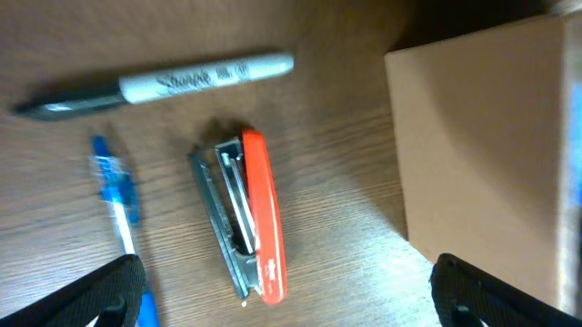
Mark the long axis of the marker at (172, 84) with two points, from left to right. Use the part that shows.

(16, 115) and (293, 60)

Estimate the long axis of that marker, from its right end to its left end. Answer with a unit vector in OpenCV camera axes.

(-0.96, 0.24, -0.16)

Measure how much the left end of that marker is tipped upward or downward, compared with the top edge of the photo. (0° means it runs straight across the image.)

Downward by 11 degrees.

